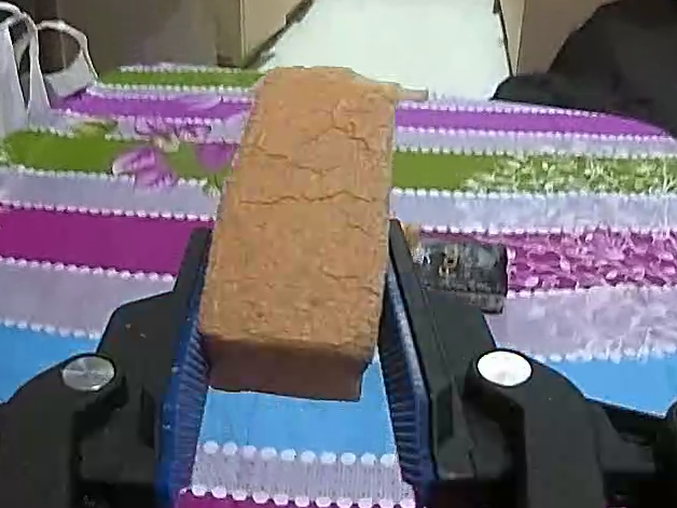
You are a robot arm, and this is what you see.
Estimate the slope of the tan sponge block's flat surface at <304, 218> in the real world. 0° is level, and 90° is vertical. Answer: 32 degrees
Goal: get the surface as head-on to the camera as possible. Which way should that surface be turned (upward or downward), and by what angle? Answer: Turn it 24 degrees downward
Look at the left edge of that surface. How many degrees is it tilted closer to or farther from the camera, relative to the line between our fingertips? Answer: 1 degree farther from the camera
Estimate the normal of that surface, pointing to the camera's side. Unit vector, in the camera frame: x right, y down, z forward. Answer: [0.04, -0.36, -0.93]
